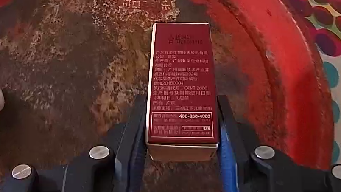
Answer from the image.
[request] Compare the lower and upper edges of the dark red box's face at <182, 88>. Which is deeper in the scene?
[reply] The upper edge
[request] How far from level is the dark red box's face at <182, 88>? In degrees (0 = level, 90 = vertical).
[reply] 5 deg
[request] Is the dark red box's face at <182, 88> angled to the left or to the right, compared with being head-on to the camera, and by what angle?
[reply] 0 deg
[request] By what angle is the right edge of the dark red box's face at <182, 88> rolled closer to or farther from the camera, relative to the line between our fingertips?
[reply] 1 deg closer to the camera
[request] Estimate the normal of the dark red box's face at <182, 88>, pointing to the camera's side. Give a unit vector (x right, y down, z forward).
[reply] x=-0.04, y=-0.42, z=-0.90
